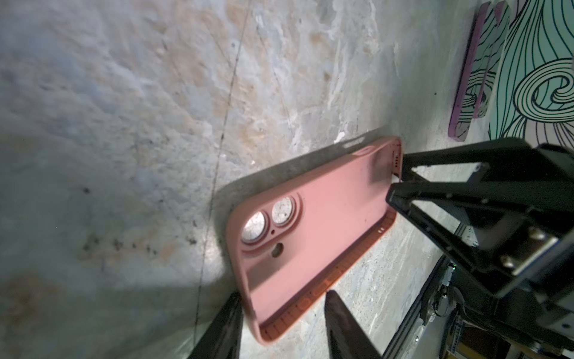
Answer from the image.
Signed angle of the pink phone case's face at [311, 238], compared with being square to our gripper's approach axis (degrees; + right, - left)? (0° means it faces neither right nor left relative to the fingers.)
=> 37
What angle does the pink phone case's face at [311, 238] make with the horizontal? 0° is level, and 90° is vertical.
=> 1 deg
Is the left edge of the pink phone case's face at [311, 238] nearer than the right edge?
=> yes
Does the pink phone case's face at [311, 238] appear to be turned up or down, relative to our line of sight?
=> down
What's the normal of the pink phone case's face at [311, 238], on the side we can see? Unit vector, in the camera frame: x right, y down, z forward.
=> (0.62, 0.20, -0.76)
